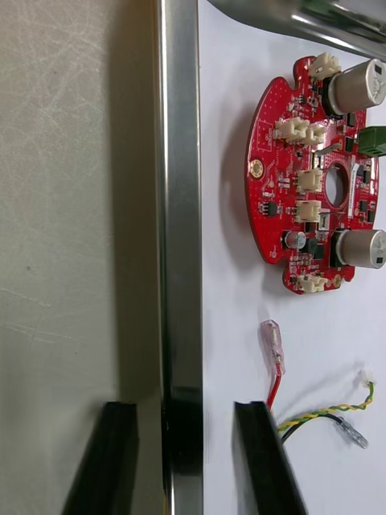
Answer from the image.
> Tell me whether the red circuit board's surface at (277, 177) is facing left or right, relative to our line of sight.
Right.
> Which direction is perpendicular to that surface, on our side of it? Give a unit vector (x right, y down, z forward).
[0.53, 0.07, -0.85]
